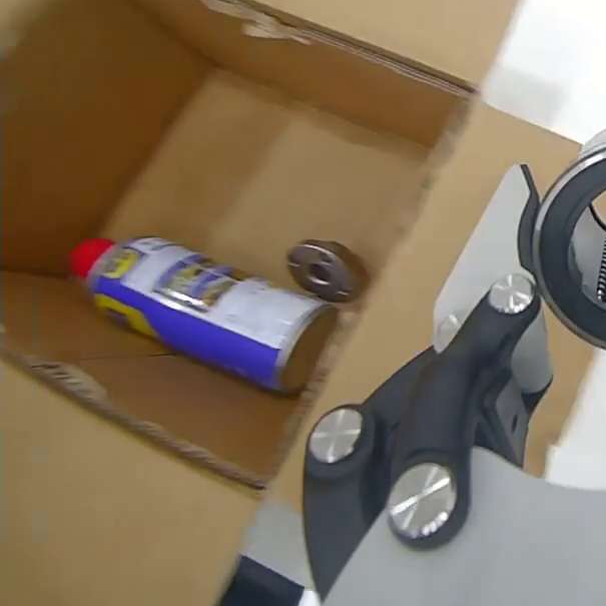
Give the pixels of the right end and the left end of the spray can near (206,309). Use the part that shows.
(321,357) and (76,248)
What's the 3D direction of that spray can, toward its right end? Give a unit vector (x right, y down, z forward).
x=0.81, y=0.40, z=-0.43
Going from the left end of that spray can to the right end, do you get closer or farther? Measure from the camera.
Closer
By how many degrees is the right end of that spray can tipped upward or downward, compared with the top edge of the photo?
24 degrees down
